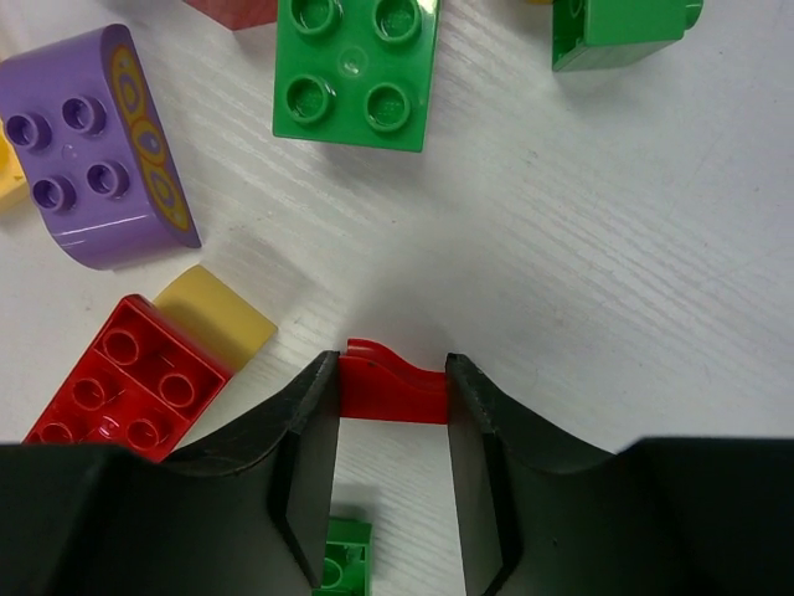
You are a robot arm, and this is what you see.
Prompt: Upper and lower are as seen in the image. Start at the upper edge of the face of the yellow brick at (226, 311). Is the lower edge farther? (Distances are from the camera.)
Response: No.

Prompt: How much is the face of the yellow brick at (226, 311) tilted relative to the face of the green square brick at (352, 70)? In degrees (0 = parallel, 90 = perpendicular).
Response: 73°.

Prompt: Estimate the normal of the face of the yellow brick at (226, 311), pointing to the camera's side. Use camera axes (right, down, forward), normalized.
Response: (0.60, -0.60, -0.53)

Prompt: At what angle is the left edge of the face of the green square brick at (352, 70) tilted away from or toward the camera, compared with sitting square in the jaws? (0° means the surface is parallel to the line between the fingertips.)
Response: 3° away.

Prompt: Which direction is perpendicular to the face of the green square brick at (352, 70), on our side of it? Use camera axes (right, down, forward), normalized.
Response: (-0.06, 0.29, -0.95)

